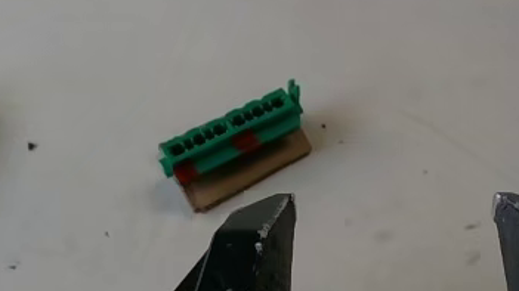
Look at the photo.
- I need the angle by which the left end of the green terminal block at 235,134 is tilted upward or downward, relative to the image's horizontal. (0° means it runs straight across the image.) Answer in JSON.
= {"direction": "down", "degrees": 25}
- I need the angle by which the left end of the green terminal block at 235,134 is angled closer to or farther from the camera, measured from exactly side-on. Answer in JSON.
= {"direction": "closer", "degrees": 12}
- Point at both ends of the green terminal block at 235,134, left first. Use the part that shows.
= 162,168 and 305,100
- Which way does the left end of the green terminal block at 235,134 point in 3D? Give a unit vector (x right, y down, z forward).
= (-0.87, 0.43, -0.23)
